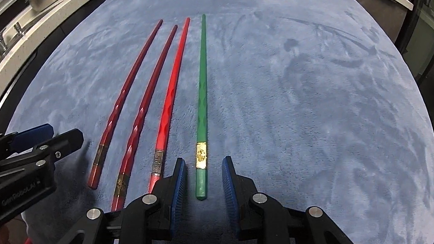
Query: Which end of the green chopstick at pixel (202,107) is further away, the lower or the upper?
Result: Upper
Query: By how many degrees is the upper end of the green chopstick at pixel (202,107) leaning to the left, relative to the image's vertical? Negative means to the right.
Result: -1
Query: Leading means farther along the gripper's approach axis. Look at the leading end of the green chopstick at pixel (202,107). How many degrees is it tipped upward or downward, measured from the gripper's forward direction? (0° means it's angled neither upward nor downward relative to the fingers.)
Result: Up by 42°
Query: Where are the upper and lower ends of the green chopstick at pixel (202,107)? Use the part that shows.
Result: (204,14) and (200,200)
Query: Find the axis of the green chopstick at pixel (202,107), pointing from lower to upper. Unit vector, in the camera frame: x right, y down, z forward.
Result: (-0.03, -0.84, 0.54)
